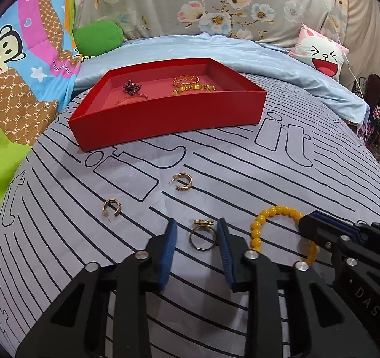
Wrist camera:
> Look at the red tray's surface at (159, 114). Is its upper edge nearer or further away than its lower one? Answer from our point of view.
nearer
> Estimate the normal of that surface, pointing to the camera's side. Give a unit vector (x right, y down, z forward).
x=0.22, y=0.78, z=-0.59
